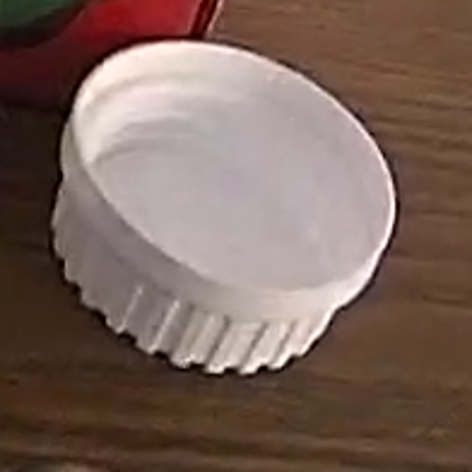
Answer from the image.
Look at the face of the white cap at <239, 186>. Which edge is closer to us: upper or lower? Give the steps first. Normal (right, down, forward): (0.31, -0.68, -0.66)
Result: lower
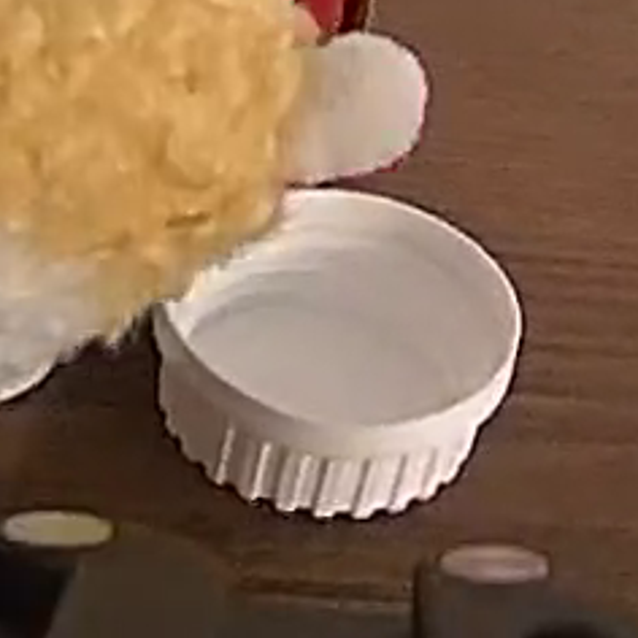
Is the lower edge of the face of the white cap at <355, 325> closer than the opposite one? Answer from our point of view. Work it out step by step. Normal (right, down, forward): (0.14, -0.75, -0.64)
Result: yes
